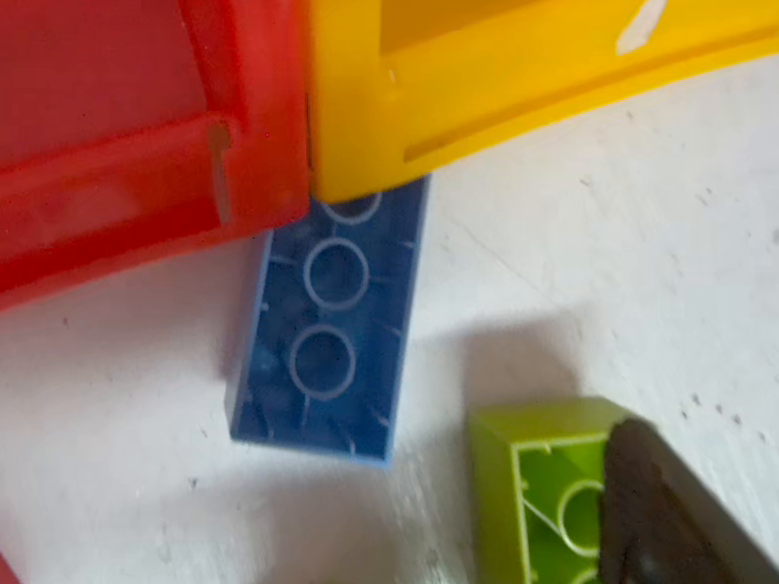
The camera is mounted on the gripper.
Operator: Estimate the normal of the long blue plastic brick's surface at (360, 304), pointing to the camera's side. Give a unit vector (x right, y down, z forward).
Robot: [0.29, 0.14, -0.95]
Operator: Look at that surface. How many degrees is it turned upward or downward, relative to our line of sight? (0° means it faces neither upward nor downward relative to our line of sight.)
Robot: 10° down
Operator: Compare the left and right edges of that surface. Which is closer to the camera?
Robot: Left
